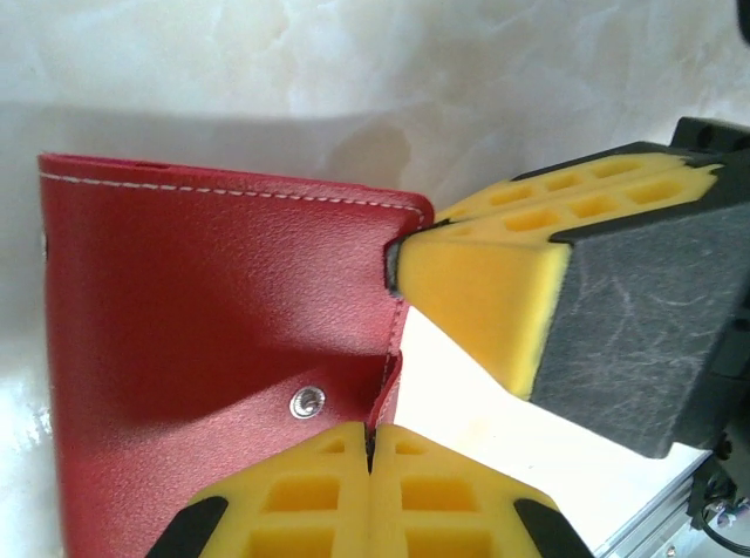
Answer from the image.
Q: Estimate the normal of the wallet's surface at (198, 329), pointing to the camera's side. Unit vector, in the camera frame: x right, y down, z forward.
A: [0.43, 0.34, -0.83]
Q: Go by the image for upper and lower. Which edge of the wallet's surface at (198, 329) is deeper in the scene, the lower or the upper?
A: lower
